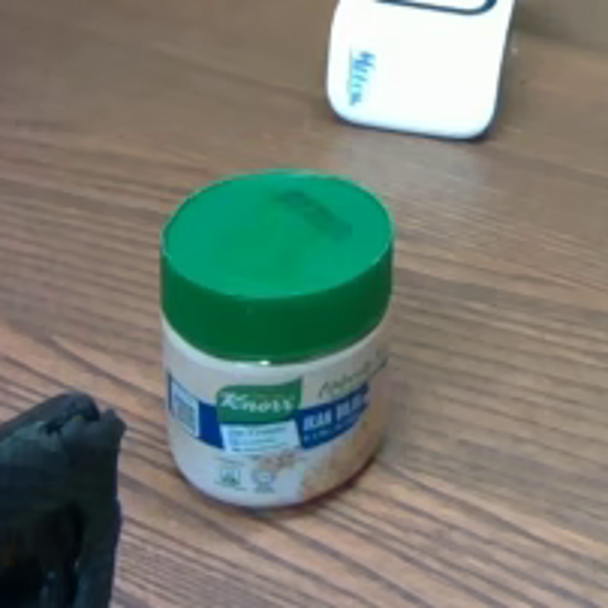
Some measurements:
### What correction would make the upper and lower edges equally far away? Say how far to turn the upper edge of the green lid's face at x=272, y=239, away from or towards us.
Turn it towards us by 50°

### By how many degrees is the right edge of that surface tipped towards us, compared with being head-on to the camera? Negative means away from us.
8

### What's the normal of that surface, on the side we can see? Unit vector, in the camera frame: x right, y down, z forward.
[-0.08, -0.72, -0.69]

